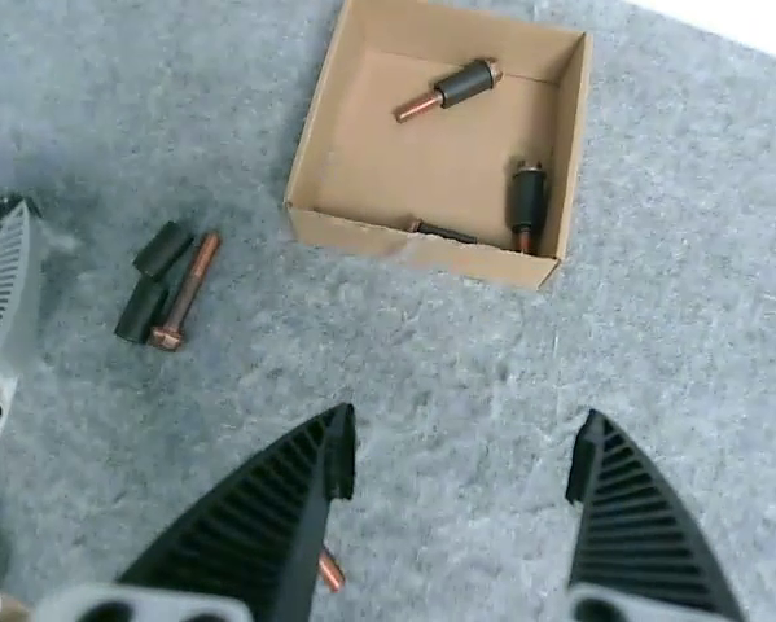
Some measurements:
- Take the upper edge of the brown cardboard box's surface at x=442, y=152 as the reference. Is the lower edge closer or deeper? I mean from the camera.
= Closer
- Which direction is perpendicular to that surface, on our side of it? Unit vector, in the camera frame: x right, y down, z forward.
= (0.00, -0.27, -0.96)
